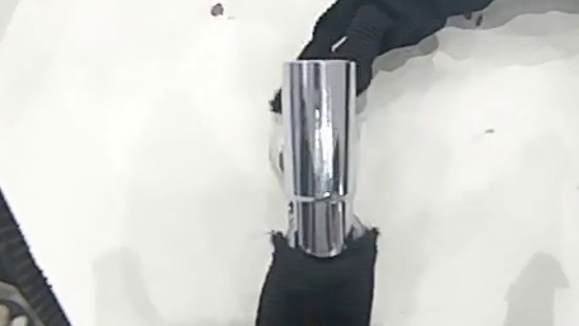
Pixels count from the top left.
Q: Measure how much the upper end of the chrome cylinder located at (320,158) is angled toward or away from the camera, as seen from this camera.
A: 1° away
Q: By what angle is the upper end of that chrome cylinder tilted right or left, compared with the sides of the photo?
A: 1° left
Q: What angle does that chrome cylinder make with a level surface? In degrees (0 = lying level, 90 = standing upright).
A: 20°
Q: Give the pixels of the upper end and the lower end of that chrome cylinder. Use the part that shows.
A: (318,60) and (321,256)
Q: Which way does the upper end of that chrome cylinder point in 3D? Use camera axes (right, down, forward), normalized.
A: (-0.01, -1.00, 0.00)
